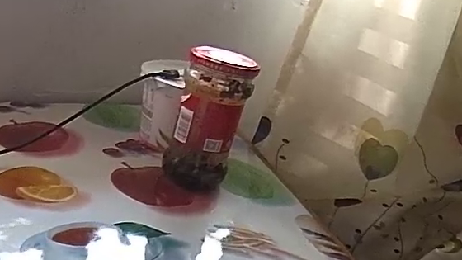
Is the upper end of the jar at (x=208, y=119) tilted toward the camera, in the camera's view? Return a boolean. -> True
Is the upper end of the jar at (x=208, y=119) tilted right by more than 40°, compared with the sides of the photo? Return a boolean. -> False
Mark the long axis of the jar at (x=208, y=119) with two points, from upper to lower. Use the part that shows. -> (x=229, y=50) and (x=188, y=189)
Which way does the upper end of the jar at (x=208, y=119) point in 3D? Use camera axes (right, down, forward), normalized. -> x=0.28, y=-0.91, z=-0.32
